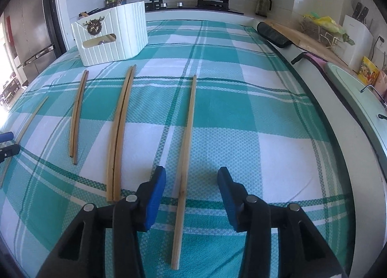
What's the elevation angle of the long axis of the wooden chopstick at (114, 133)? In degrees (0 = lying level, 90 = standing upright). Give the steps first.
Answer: Ends: lower (109, 201); upper (130, 66)
Axis, upper to lower (right, down, forward): [0.19, 0.81, -0.56]
Up: [0.02, -0.57, -0.82]
Result: 0°.
